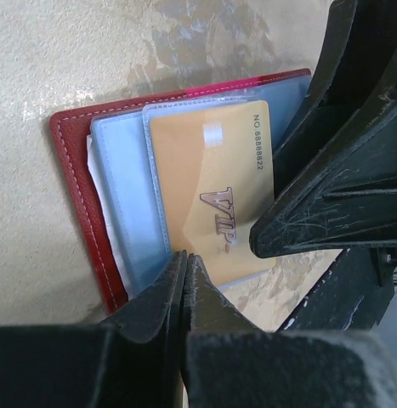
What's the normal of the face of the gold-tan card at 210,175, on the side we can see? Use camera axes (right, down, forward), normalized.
[0.23, 0.26, -0.94]
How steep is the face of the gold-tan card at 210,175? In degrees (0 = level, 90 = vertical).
31°
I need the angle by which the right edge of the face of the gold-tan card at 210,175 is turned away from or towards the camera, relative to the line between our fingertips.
14° away from the camera
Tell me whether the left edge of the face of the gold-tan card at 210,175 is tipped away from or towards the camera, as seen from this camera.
towards the camera
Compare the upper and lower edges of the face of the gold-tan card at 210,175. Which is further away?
the lower edge
